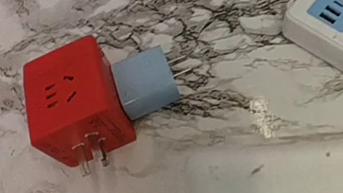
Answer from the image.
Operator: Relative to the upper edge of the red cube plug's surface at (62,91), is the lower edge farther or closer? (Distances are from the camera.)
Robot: Closer.
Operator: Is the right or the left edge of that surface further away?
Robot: Left.
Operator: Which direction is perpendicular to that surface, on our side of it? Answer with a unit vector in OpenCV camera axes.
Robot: (-0.18, -0.42, -0.89)
